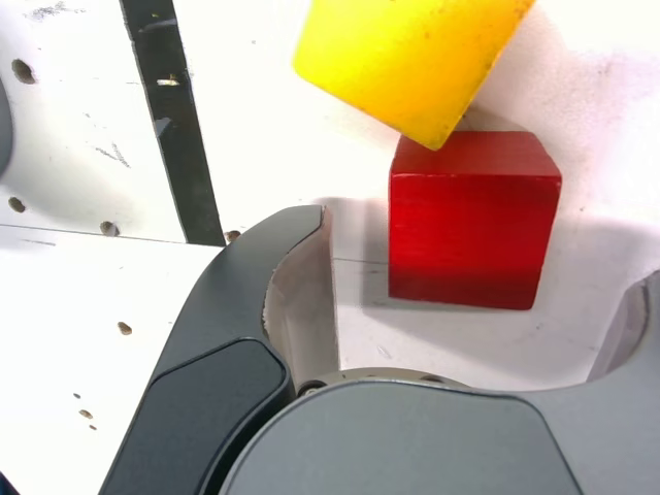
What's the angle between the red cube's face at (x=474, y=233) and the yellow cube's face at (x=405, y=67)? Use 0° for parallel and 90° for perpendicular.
0 deg
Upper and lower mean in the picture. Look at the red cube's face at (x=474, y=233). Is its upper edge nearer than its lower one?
yes
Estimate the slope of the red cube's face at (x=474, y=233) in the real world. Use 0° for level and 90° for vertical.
0 deg
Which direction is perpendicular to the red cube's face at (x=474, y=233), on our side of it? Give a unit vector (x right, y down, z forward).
(-0.23, 0.51, -0.83)
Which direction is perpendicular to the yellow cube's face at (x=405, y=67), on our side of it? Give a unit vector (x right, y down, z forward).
(-0.23, 0.51, -0.83)
